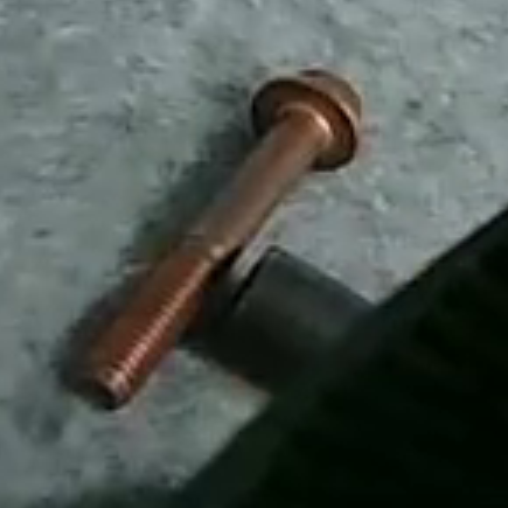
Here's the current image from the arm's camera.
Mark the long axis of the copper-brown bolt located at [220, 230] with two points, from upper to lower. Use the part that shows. [340, 77] and [90, 397]
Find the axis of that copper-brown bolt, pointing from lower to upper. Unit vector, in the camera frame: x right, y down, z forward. [0.43, -0.63, 0.65]
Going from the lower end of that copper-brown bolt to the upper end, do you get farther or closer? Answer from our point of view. Farther
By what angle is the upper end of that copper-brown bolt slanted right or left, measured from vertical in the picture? Right by 38 degrees
